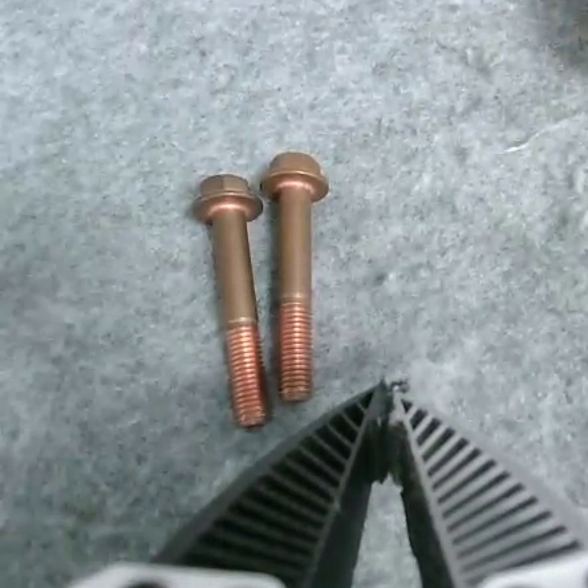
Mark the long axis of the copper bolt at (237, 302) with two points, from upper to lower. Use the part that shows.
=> (223, 174) and (251, 427)
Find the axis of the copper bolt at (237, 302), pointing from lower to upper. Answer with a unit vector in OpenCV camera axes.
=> [-0.13, -0.93, 0.35]
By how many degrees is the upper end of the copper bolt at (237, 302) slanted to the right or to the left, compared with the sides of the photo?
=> 6 deg to the left
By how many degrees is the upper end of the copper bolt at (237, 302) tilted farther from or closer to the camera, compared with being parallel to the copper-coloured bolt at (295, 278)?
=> 3 deg farther from the camera
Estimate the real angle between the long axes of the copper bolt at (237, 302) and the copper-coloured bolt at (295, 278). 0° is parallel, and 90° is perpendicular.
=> 7 deg
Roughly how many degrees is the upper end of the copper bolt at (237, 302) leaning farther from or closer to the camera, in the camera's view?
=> 21 deg farther from the camera
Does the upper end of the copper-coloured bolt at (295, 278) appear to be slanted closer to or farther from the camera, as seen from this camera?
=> farther from the camera
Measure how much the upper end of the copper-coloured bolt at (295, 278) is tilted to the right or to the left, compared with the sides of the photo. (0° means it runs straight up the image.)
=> 0 deg
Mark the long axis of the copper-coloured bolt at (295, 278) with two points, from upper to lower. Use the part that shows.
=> (294, 153) and (295, 401)
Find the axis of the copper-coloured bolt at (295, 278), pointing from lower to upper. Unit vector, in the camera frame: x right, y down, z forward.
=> [0.00, -0.95, 0.31]
